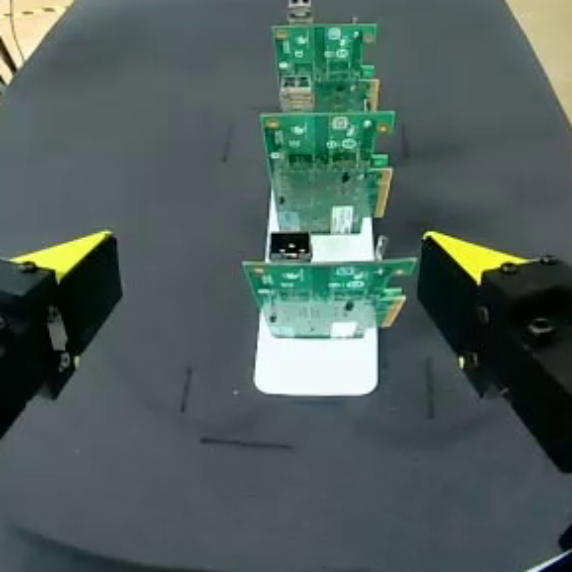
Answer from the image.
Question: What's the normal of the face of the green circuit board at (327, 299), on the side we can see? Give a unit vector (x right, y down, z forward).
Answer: [-0.06, 0.94, -0.35]

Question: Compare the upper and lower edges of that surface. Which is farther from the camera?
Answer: The lower edge.

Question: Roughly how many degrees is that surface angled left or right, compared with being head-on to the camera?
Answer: Left by 1°.

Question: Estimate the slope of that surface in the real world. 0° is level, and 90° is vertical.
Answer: 90°.

